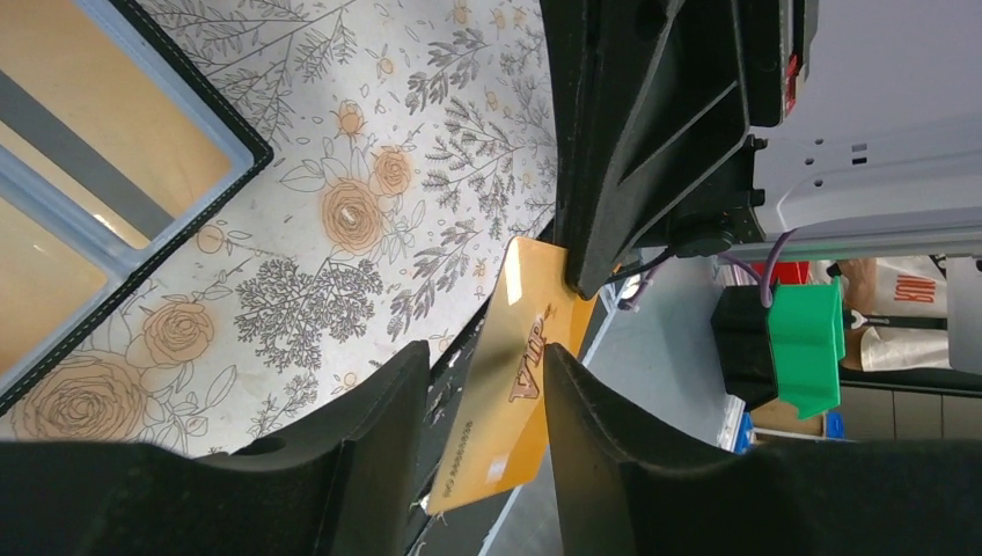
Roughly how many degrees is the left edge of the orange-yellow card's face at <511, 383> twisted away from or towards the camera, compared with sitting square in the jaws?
42 deg towards.
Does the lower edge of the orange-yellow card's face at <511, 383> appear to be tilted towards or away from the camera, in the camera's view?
Away.
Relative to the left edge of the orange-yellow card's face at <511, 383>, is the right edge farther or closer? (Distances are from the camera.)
Farther.
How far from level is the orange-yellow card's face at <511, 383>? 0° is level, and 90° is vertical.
19 deg.
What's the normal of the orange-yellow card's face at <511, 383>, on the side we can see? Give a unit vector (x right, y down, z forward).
(0.66, 0.27, -0.70)
